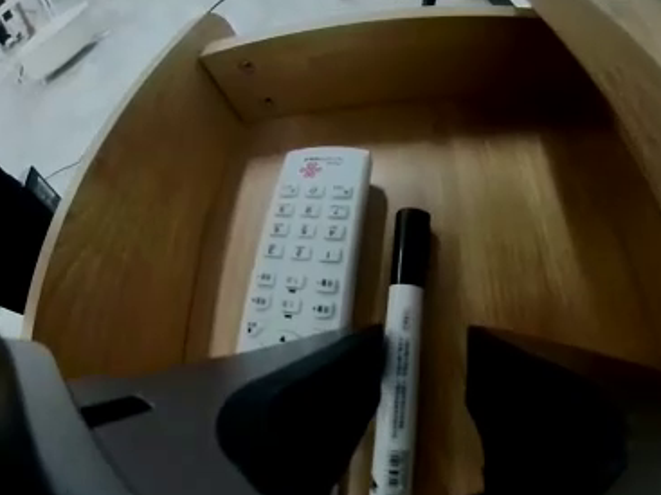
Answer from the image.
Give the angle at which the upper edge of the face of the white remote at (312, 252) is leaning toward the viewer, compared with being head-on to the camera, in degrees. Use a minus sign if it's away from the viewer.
-18
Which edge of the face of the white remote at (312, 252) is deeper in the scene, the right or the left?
the left edge
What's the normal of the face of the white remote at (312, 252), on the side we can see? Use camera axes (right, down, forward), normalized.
[-0.27, -0.31, -0.91]
